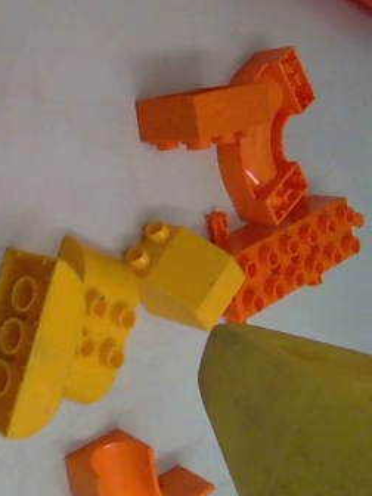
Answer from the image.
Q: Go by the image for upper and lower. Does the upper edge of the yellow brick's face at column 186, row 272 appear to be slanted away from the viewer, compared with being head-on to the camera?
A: Yes
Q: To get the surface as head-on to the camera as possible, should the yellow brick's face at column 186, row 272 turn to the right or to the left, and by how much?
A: Turn it 17 deg to the left
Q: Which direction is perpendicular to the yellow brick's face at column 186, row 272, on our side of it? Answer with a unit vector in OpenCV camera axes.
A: [0.27, -0.37, -0.89]
